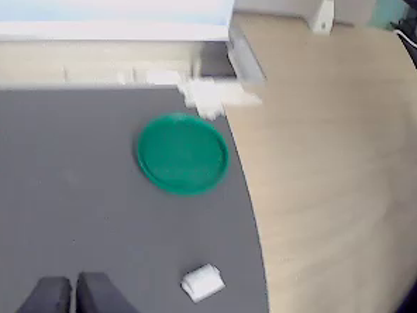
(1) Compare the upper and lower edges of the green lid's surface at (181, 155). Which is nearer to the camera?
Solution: lower
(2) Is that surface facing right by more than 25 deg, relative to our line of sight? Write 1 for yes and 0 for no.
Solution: 0
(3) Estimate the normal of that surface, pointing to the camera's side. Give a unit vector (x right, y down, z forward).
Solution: (0.29, -0.56, -0.78)
